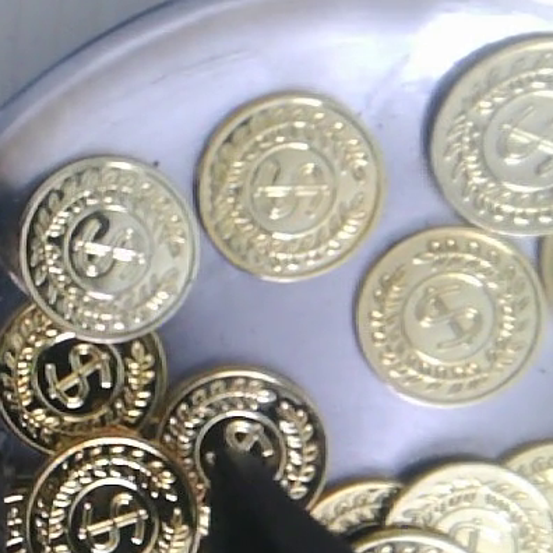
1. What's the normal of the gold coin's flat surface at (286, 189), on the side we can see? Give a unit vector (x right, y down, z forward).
(0.21, 0.11, -0.97)
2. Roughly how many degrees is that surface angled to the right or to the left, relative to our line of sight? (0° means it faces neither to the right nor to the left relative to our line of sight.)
Right by 13 degrees.
